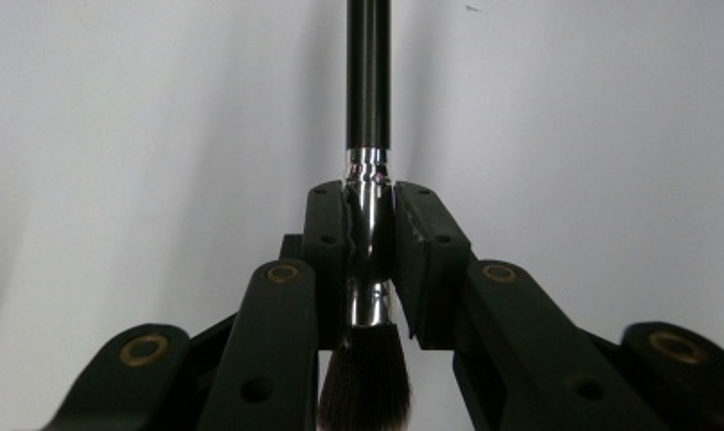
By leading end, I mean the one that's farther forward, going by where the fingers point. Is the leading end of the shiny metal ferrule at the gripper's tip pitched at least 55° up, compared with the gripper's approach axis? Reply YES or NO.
YES
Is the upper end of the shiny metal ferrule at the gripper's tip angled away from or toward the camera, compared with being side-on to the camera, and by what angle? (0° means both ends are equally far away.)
5° toward the camera.
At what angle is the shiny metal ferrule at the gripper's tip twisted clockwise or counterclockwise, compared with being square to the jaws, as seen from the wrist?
1° counterclockwise.
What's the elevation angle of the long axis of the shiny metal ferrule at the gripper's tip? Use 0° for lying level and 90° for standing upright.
5°.
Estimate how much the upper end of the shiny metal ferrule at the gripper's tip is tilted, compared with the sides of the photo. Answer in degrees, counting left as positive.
1
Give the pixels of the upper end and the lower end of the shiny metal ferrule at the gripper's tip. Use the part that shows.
(x=368, y=148) and (x=371, y=326)
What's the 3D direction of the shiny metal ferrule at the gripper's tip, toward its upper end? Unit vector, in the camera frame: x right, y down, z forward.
[-0.01, -1.00, -0.04]
